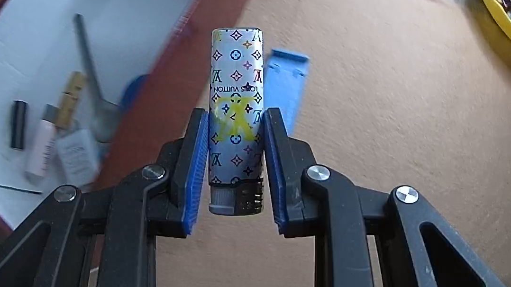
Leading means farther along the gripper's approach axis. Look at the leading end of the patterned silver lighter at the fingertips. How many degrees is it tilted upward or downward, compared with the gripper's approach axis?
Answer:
54 degrees up
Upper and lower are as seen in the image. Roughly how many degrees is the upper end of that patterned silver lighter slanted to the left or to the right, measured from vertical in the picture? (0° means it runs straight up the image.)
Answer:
0 degrees
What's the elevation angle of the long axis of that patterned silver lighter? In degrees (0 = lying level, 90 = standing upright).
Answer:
9 degrees
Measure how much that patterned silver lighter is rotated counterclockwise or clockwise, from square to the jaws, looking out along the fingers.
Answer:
1 degree CCW
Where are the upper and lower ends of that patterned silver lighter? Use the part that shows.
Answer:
x=234, y=28 and x=236, y=215
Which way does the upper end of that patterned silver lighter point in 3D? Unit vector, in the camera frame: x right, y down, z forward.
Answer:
[-0.02, -1.00, 0.02]
